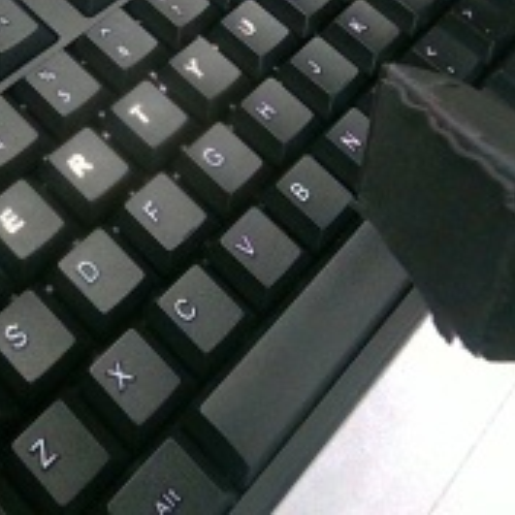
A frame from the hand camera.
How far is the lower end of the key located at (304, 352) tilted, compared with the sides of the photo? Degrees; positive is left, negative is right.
39
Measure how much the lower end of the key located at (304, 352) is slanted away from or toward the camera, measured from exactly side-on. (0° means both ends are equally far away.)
22° toward
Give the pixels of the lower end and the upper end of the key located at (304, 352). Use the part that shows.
(215, 463) and (390, 242)
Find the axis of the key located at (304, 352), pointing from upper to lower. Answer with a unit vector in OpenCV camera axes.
x=-0.61, y=0.67, z=-0.42
